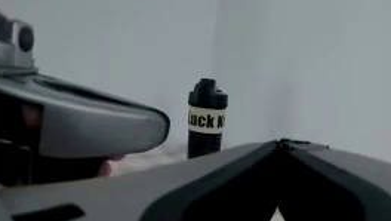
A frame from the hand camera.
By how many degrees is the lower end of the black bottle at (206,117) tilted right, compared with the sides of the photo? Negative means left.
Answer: -5
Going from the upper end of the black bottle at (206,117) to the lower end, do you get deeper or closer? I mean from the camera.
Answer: deeper
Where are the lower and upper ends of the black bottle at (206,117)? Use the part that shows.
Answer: (204,159) and (210,78)
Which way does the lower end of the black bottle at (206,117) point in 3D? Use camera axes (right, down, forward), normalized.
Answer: (-0.08, 0.98, 0.16)
